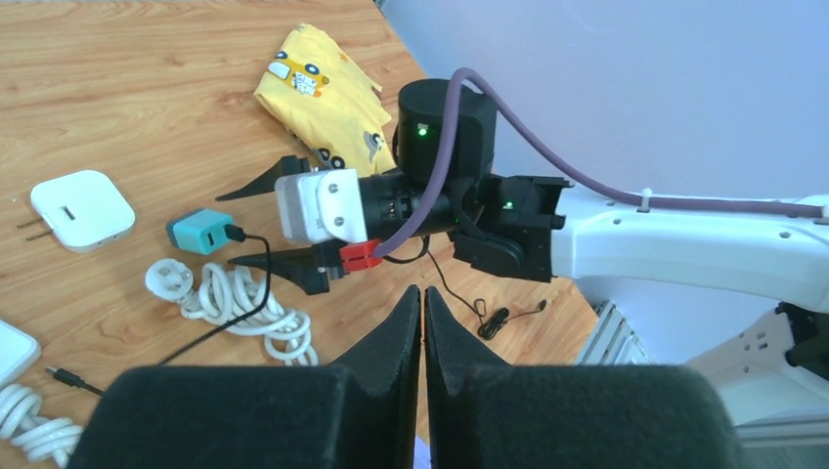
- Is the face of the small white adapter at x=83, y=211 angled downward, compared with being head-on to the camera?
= No
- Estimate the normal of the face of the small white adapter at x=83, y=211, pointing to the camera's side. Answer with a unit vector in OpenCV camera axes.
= x=0.53, y=-0.39, z=-0.75
